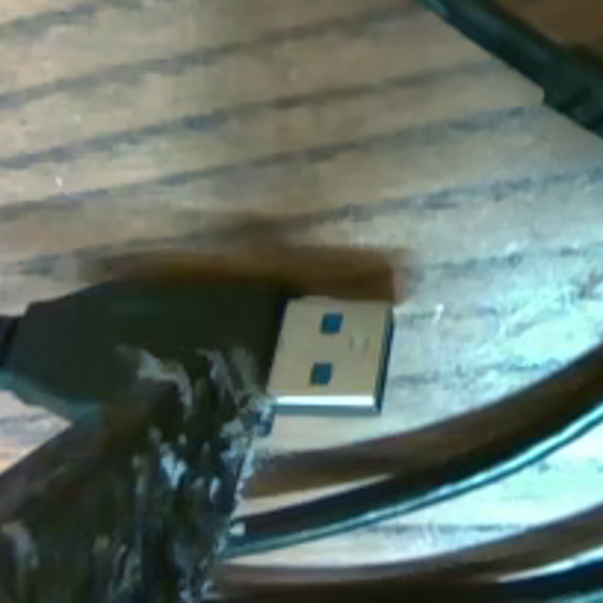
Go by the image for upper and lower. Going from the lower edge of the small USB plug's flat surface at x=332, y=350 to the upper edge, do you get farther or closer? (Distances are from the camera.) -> farther
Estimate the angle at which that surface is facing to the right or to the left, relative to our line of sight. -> 15 degrees to the left
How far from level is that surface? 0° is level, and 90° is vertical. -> 54 degrees
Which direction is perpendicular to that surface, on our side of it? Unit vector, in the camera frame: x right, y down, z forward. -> [-0.26, -0.42, -0.87]
